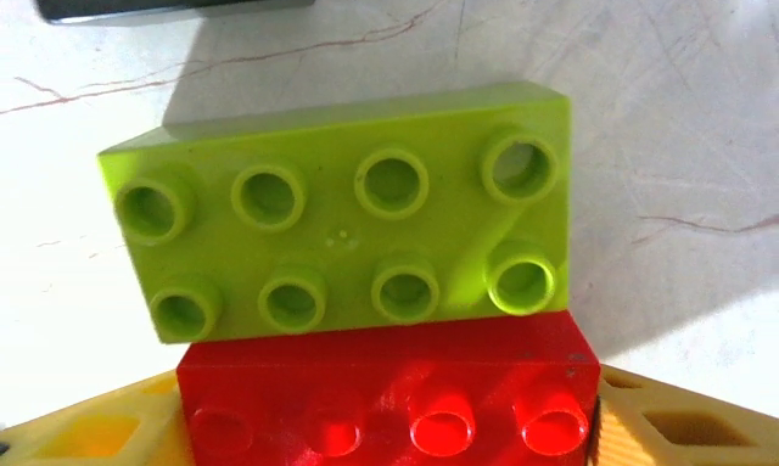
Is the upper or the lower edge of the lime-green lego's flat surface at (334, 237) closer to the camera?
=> The upper edge
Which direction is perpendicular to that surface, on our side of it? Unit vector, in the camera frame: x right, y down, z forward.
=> (-0.02, 0.37, -0.93)
